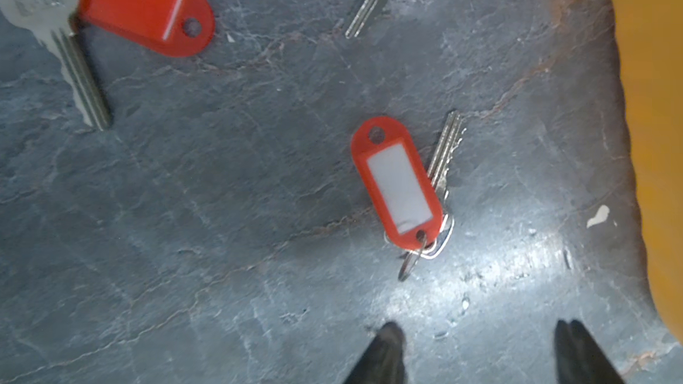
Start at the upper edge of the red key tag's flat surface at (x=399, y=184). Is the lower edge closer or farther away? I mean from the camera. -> farther away
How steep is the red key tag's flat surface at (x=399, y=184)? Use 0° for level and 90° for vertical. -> 3°
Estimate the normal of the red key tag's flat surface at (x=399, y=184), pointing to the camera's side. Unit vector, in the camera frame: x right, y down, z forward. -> (-0.15, 0.20, -0.97)
